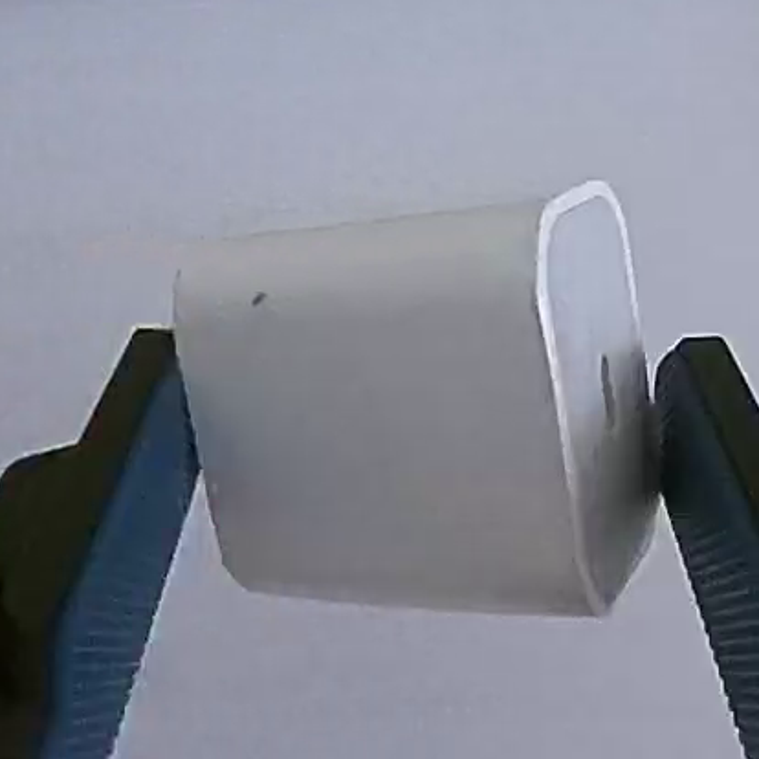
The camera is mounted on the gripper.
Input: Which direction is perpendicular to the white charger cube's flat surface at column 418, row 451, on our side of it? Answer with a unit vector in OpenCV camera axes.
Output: (-0.41, 0.33, -0.85)
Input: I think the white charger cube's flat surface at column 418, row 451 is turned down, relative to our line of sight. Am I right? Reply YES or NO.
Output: YES
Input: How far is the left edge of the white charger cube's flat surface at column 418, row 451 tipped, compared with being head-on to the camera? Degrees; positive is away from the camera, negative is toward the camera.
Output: 25
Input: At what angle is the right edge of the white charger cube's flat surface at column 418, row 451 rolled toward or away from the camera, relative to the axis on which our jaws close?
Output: 23° toward
